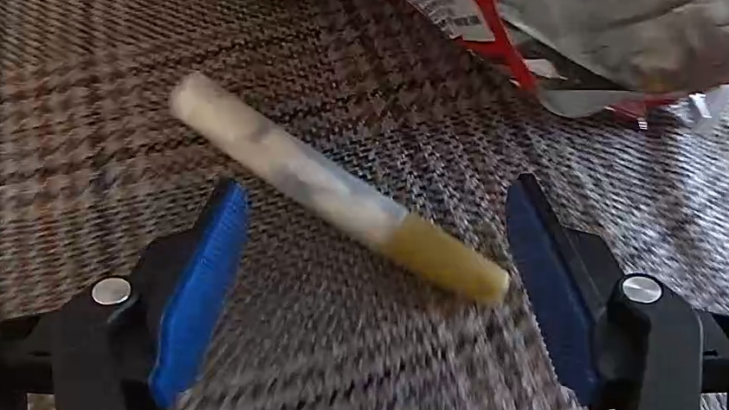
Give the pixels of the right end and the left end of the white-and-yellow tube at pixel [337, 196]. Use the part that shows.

[505, 296] and [176, 84]

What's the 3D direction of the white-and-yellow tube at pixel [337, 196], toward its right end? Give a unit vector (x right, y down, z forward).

x=0.84, y=0.54, z=-0.10

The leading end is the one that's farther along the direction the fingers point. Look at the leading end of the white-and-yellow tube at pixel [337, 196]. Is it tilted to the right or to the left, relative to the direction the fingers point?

left

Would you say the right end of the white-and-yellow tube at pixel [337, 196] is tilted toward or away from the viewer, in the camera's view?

toward

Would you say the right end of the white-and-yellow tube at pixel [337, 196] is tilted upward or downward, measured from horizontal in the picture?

down

